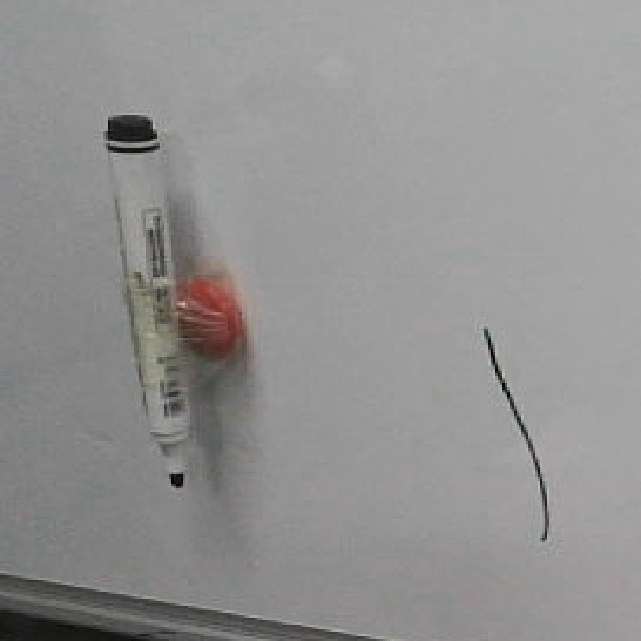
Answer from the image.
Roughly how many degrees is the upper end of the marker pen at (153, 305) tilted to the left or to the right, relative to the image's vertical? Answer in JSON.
{"direction": "left", "degrees": 8}
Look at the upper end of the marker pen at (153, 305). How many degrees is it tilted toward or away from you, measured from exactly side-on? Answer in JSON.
{"direction": "toward", "degrees": 23}
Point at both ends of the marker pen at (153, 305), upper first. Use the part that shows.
(127, 116) and (178, 487)
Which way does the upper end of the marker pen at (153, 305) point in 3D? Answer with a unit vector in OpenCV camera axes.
[-0.04, -0.92, -0.39]
